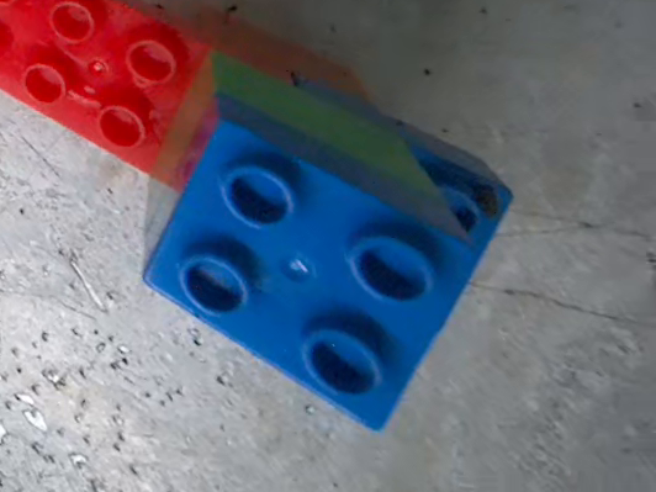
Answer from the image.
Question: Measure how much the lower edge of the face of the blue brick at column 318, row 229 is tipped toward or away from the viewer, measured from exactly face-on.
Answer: 14° away from the viewer

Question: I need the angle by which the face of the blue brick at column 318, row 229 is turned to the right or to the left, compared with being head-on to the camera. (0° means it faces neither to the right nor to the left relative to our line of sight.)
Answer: 7° to the right

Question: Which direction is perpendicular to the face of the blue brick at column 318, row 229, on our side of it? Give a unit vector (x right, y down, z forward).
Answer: (0.12, 0.25, -0.96)

